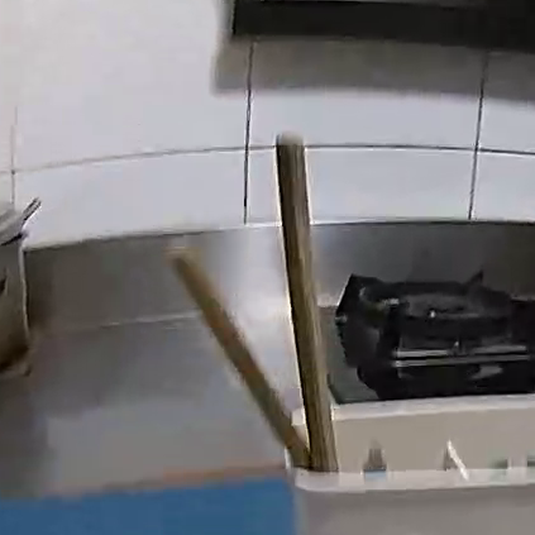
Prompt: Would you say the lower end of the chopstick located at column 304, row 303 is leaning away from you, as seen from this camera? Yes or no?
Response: yes

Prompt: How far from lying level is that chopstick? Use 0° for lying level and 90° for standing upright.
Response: 84°

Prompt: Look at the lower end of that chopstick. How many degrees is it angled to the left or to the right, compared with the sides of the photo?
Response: 7° to the right

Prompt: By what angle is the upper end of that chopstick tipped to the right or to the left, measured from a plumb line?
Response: 6° to the left

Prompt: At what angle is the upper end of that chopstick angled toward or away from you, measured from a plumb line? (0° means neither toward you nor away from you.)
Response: 1° away from me

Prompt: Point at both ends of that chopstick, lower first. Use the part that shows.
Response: column 326, row 472 and column 287, row 136

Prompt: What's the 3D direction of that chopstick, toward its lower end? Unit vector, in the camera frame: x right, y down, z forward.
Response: (0.14, 0.97, 0.21)

